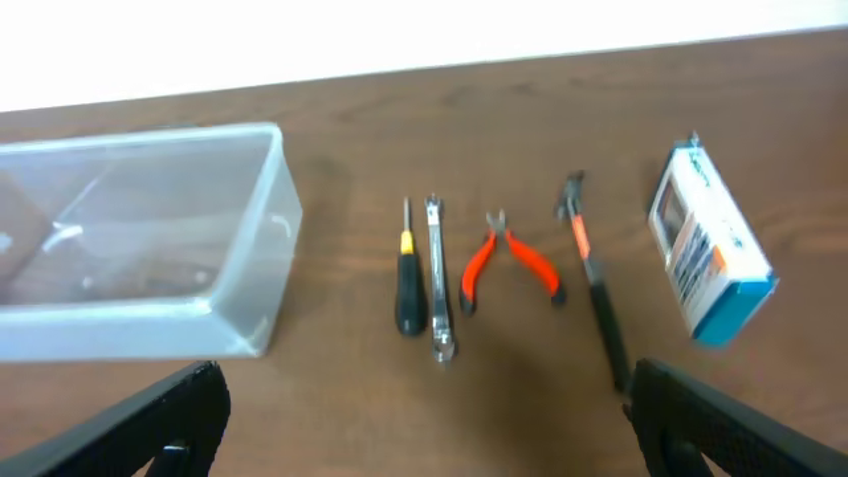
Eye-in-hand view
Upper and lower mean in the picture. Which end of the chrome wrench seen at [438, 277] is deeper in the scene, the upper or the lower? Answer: the upper end
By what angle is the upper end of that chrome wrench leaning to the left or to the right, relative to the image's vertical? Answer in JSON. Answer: {"direction": "left", "degrees": 4}
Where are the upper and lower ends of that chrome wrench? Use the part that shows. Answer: [432, 195] and [444, 362]
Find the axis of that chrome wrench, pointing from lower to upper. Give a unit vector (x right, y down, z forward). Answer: [-0.03, -0.75, 0.66]
